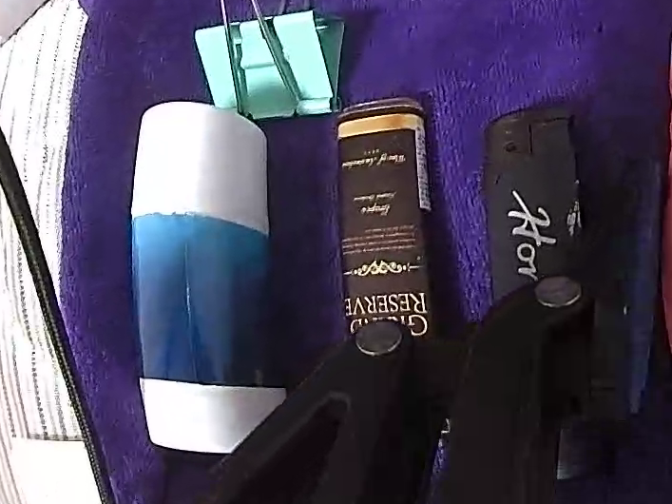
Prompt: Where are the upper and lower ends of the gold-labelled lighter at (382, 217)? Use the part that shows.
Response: (377, 97) and (395, 337)

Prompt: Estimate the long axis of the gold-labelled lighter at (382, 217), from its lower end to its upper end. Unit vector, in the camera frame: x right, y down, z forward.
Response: [-0.02, -0.97, 0.24]

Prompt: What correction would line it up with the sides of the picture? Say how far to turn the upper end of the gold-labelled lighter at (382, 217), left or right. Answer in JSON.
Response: {"turn": "right", "degrees": 4}

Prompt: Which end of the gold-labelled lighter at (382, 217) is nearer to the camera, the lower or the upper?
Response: The lower end

